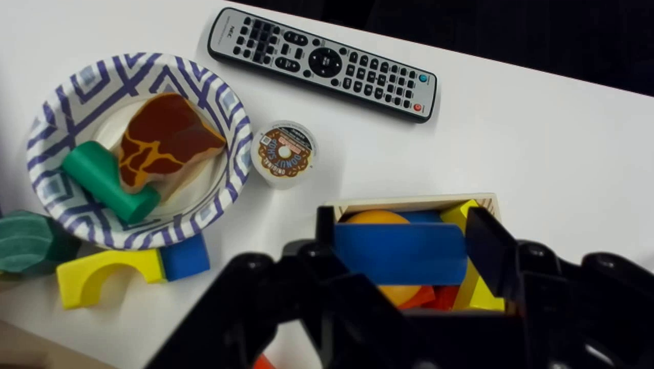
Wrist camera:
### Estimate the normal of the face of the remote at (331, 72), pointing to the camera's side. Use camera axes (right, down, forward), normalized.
[0.16, -0.25, -0.96]

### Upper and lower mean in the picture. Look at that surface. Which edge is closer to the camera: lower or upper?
lower

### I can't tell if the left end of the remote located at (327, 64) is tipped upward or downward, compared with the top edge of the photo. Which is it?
up

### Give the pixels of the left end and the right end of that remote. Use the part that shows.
(210, 26) and (437, 99)

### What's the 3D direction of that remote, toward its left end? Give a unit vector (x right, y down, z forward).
[-0.96, -0.28, -0.09]

